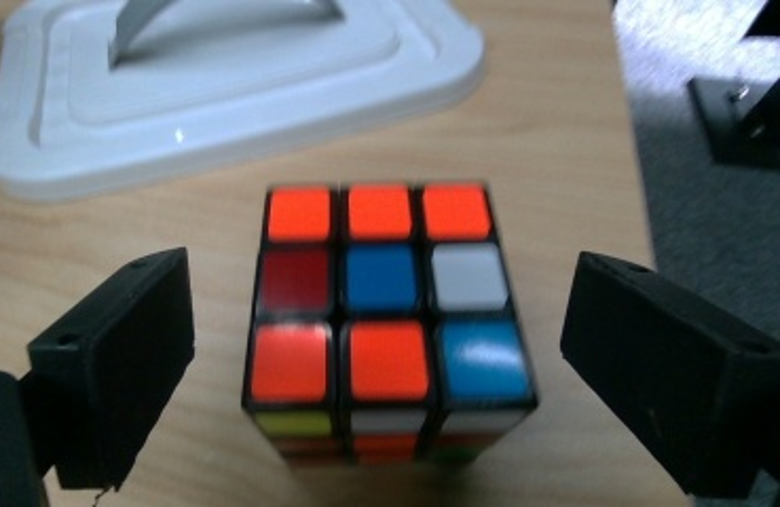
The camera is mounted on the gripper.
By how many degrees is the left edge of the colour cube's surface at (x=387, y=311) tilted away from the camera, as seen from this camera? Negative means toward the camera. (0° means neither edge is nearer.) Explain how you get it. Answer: Normal (right, down, forward): (0.08, -0.52, -0.85)
Result: -5
